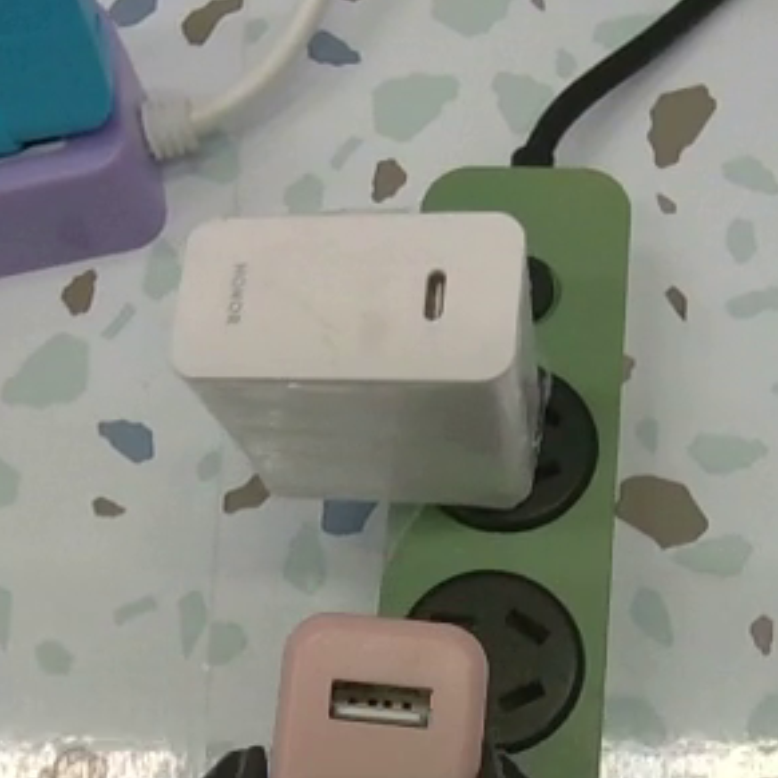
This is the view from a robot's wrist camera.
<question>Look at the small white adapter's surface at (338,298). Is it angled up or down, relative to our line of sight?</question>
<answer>Up.</answer>
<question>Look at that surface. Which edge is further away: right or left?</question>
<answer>Left.</answer>
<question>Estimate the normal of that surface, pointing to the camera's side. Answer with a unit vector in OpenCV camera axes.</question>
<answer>(-0.15, -0.39, -0.91)</answer>
